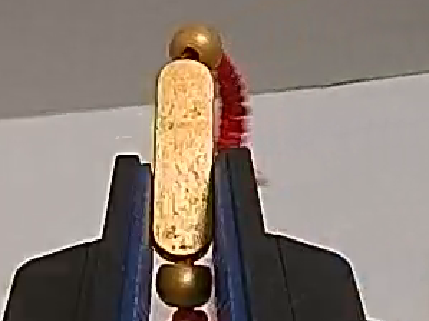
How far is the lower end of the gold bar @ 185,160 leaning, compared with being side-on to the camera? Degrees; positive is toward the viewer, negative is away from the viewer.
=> 35
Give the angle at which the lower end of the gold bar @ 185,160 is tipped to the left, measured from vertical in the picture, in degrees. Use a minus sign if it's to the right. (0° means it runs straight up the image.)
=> 2
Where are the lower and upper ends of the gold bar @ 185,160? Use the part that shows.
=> 180,262 and 189,58
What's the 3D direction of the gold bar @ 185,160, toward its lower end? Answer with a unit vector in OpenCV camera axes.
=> x=-0.01, y=0.82, z=-0.57
